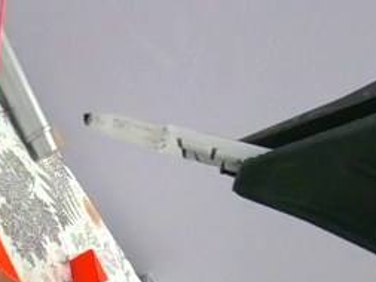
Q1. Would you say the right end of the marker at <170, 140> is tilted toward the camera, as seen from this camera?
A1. Nope.

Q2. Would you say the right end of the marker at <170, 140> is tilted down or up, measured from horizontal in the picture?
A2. Down.

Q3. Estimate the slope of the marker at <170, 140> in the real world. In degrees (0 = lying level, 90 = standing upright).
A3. 39 deg.

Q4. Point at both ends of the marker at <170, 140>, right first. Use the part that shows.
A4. <262, 164> and <83, 117>

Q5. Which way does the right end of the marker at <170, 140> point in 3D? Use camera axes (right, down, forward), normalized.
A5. [0.92, 0.29, 0.27]

